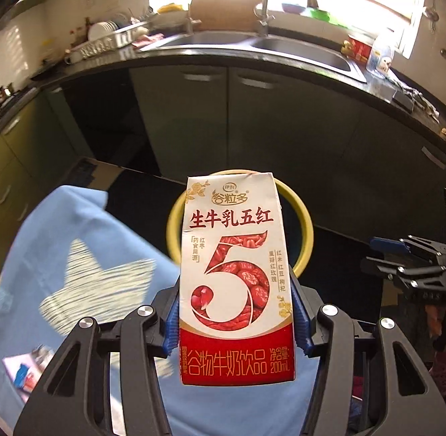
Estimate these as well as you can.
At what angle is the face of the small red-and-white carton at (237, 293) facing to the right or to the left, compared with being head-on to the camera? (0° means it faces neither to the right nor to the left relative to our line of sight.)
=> 2° left
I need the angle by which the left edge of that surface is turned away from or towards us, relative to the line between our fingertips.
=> 4° away
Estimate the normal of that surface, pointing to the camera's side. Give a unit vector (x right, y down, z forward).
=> x=-0.10, y=-0.45, z=-0.89
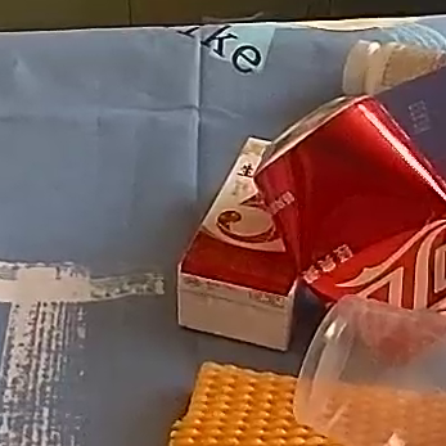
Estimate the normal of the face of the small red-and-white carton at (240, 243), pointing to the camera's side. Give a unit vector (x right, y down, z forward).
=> x=0.01, y=-0.78, z=-0.63
